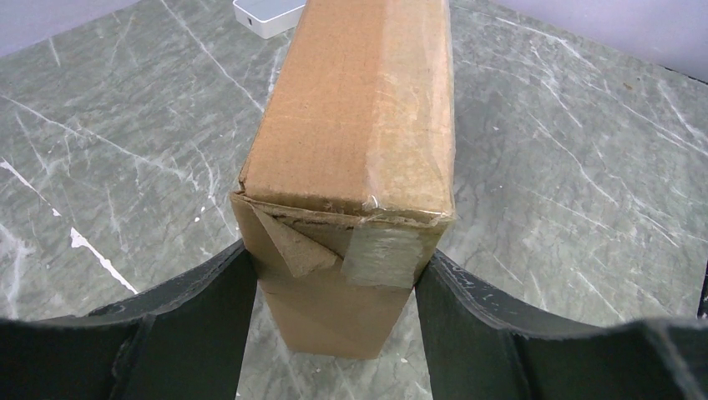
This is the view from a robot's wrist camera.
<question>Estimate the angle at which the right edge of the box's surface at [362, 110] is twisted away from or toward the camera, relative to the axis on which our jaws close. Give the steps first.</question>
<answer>Normal (right, down, forward): [0.03, -0.53, -0.85]
Line between the fingertips: [1.00, 0.01, 0.00]
Result: 2° away</answer>
